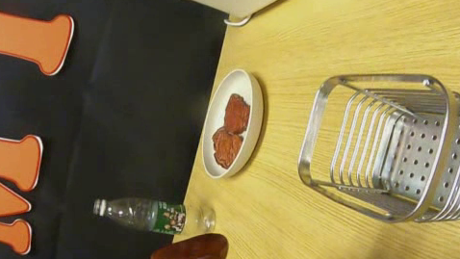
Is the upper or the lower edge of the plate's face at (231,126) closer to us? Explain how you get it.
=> Normal (right, down, forward): [-0.86, -0.20, -0.47]
Result: Lower
